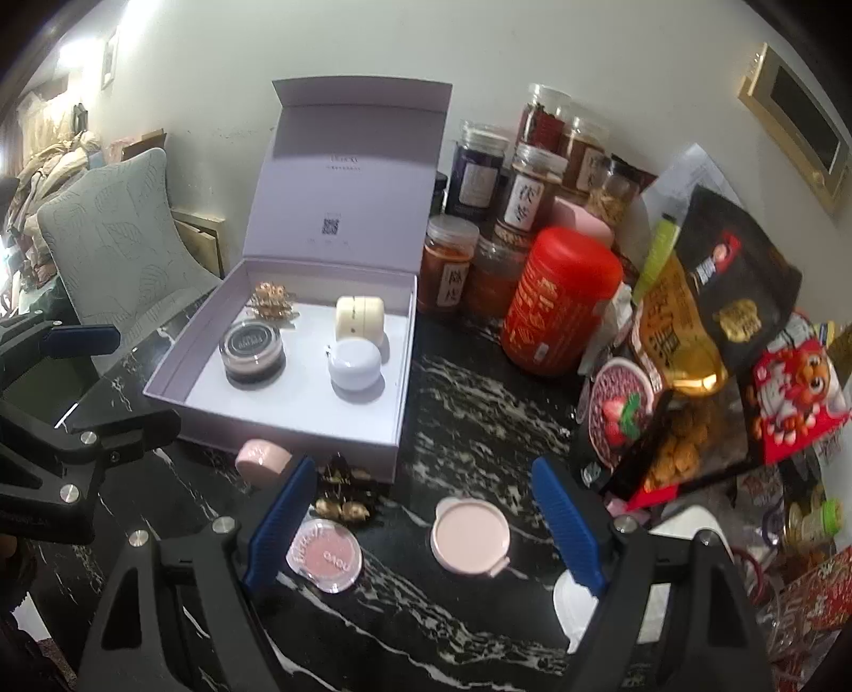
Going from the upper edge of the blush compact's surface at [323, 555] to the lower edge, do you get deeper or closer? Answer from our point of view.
closer
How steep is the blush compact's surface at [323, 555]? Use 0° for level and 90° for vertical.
1°
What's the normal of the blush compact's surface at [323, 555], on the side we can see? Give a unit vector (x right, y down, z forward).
x=0.16, y=-0.70, z=-0.69
